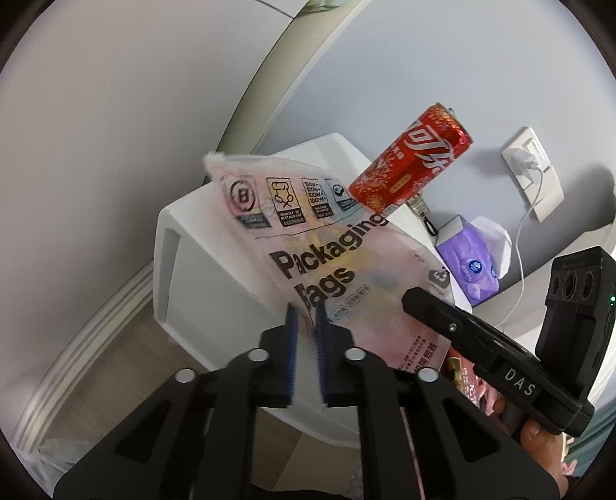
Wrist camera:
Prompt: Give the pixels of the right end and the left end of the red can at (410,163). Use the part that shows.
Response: (456,119) and (363,207)

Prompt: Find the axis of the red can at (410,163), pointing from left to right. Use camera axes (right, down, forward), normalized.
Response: x=0.54, y=-0.51, z=-0.67

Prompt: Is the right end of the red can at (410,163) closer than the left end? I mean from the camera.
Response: Yes.

